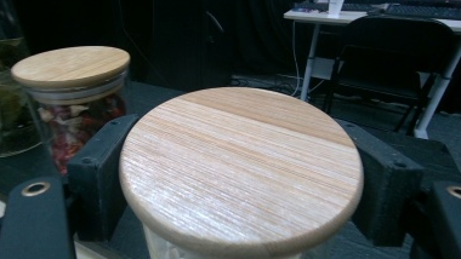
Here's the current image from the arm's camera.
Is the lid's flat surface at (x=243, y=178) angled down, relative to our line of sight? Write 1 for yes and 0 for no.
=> 0
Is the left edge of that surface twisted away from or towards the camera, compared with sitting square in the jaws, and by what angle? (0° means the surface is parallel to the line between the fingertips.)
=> Away by 4 deg.
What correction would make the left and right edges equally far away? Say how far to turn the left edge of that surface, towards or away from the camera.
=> Turn it away from the camera by 3 deg.
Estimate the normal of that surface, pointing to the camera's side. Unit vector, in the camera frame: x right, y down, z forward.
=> [0.01, -0.76, -0.64]
